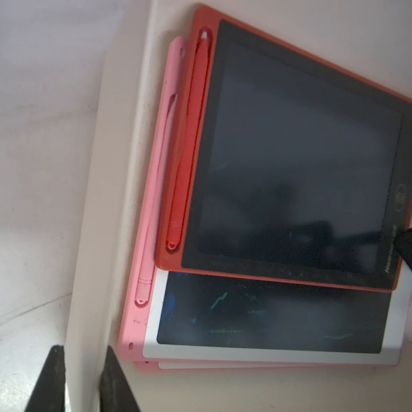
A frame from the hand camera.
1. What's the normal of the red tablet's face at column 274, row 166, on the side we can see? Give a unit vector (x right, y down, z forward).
x=0.67, y=0.08, z=-0.74
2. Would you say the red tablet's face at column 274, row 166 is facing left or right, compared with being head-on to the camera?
Right.
